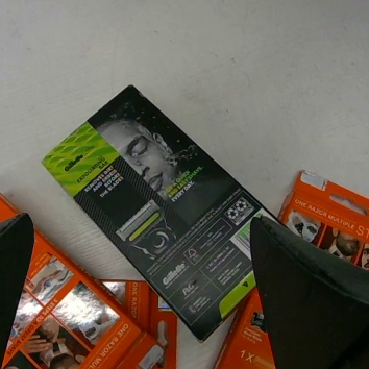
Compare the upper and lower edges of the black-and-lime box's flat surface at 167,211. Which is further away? the upper edge
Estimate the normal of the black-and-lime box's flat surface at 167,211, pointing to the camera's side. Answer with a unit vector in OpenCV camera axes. (-0.06, -0.31, -0.95)
